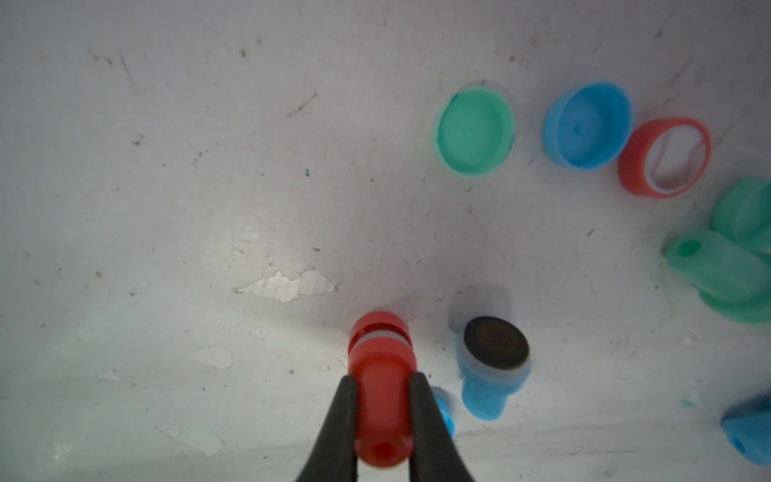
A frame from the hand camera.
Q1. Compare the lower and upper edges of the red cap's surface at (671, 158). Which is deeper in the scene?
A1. Lower.

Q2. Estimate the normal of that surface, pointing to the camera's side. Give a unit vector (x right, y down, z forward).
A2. x=0.05, y=0.29, z=-0.95

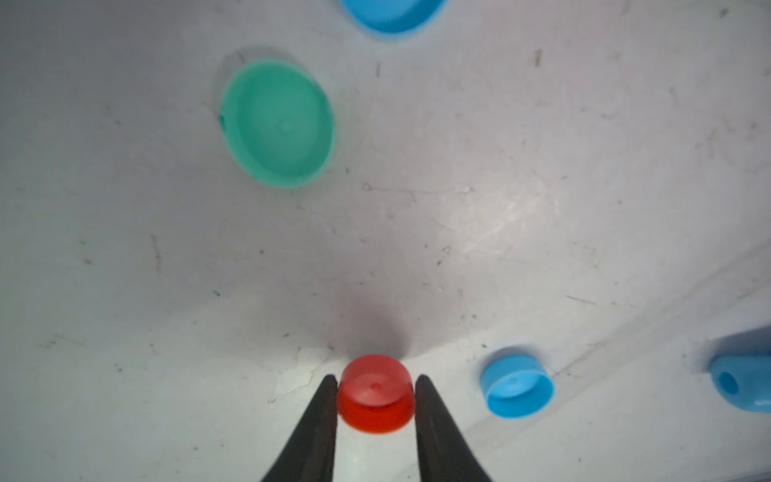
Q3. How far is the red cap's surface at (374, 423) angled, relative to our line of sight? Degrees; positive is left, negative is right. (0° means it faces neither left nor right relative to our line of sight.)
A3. 3

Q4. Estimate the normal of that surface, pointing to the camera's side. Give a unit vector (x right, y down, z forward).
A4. x=-0.01, y=0.12, z=-0.99

